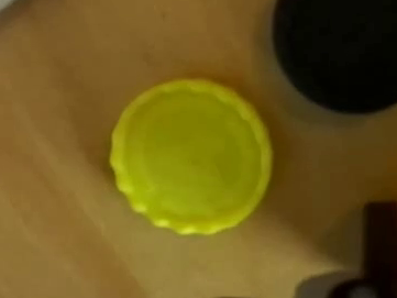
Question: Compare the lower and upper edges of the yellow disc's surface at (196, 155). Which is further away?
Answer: lower

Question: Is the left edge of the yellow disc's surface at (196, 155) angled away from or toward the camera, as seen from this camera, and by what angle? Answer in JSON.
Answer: {"direction": "away", "degrees": 13}

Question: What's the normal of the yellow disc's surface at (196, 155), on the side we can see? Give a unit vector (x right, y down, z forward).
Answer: [-0.21, 0.29, -0.93]

